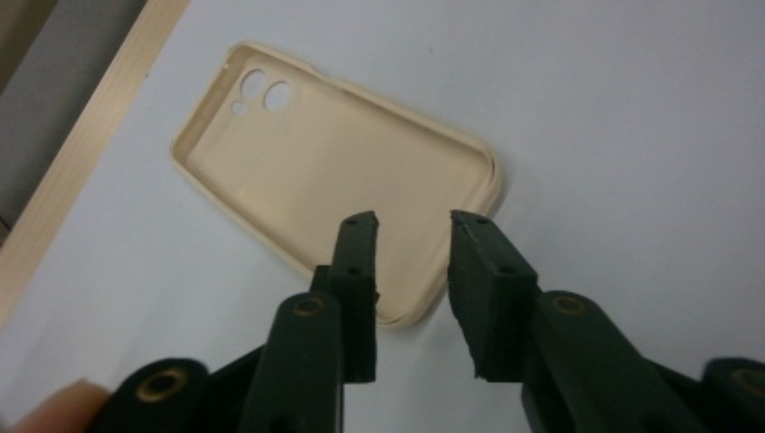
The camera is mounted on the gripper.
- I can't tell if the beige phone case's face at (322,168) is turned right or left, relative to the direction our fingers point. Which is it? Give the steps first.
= Normal (right, down, forward): [-0.38, -0.26, -0.89]
Fingers: [0.00, -0.30, 0.95]
Result: Left
